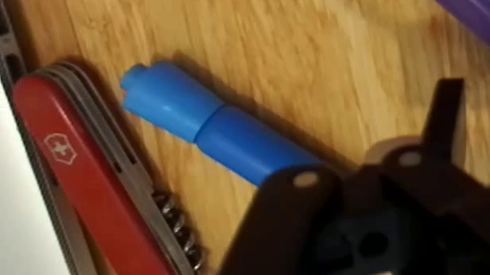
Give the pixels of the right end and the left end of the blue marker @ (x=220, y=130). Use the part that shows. (x=307, y=180) and (x=123, y=74)
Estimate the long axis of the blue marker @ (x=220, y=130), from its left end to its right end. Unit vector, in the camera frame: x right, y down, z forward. [0.82, 0.54, -0.19]
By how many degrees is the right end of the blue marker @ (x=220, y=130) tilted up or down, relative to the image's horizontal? 30 degrees down
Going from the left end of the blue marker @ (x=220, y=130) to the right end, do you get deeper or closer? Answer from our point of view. closer
